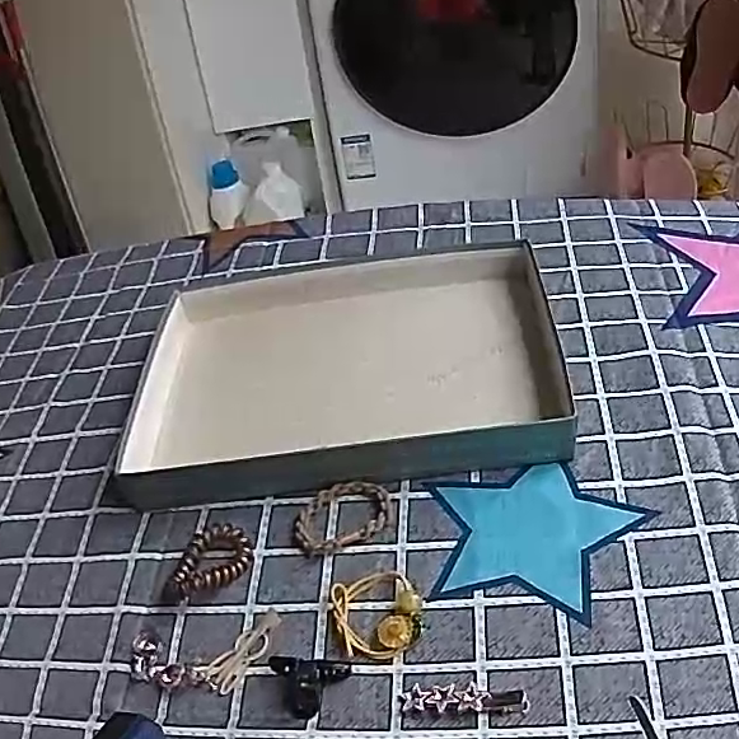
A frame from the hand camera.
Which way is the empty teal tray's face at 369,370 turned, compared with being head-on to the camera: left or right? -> Left
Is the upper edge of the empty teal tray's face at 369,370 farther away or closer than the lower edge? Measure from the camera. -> Farther away
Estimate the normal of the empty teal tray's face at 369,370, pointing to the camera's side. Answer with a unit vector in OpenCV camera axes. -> x=-0.17, y=-0.76, z=-0.63
